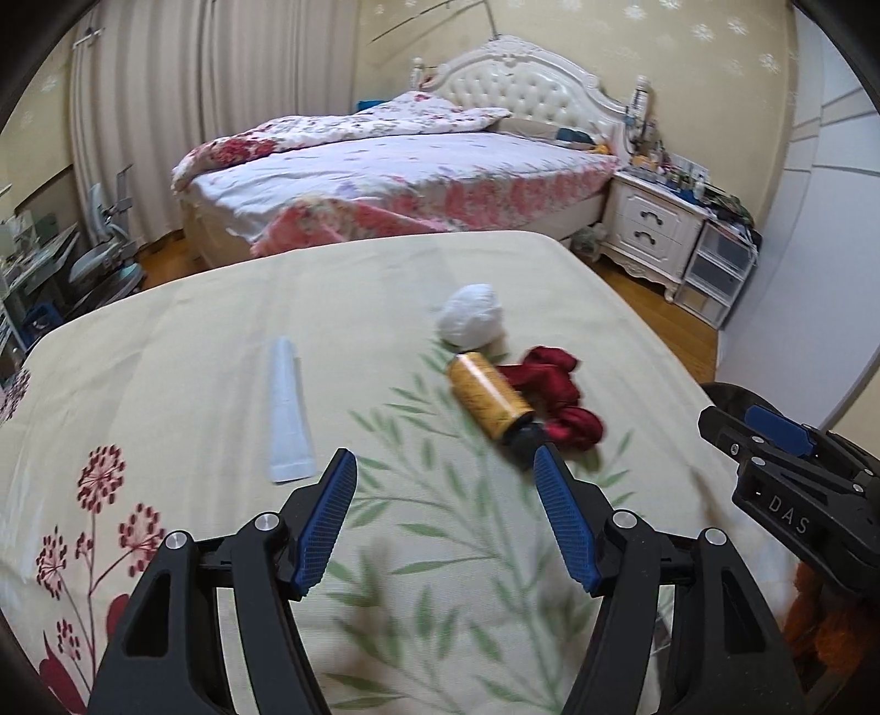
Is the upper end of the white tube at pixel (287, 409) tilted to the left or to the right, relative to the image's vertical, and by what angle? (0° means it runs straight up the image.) left by 6°
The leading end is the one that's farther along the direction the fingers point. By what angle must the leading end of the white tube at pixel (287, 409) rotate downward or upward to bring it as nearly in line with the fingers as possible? turn it down by 34°
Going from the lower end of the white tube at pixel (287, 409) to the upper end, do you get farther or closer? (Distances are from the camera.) farther
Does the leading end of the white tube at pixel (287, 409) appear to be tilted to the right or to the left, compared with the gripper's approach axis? left
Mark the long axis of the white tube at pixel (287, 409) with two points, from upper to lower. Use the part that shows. (281, 336) and (297, 481)
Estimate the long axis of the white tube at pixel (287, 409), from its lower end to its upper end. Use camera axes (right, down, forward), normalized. (-0.36, -0.68, 0.63)
